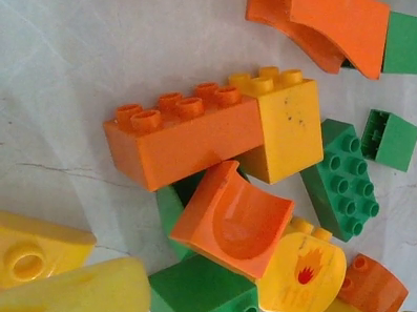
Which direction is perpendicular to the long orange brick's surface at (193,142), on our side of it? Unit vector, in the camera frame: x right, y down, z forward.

(0.48, 0.21, -0.85)

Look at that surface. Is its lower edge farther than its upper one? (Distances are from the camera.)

yes

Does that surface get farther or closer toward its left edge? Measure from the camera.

closer

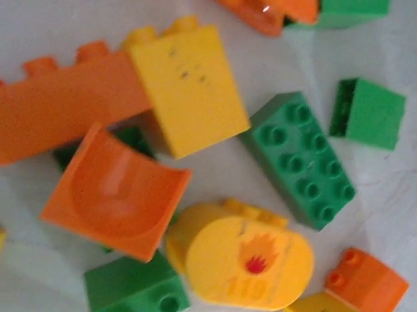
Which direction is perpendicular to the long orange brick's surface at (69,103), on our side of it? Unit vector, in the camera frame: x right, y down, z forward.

(0.33, 0.04, -0.94)

